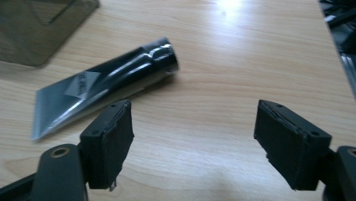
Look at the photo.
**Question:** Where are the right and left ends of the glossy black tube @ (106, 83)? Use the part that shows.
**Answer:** (174, 51) and (20, 123)

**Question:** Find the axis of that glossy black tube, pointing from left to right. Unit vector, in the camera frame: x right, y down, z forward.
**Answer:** x=0.90, y=-0.43, z=0.05

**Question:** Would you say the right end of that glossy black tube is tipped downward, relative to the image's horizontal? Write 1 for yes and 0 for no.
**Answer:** 0

